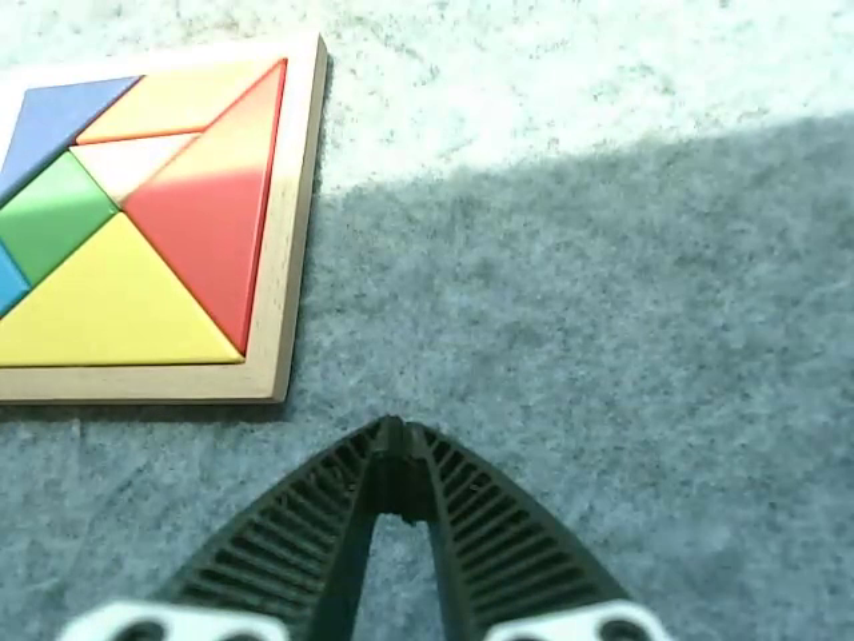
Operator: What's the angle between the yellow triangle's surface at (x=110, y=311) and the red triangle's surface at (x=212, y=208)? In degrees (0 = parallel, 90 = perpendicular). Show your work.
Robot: Normal (right, down, forward): x=-0.22, y=-0.30, z=-0.93
Other normal: x=-0.22, y=-0.31, z=-0.93
Result: 1 degree
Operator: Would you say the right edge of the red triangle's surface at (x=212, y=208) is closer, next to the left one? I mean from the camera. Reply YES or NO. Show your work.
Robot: Normal (right, down, forward): x=-0.22, y=-0.31, z=-0.93
Result: YES
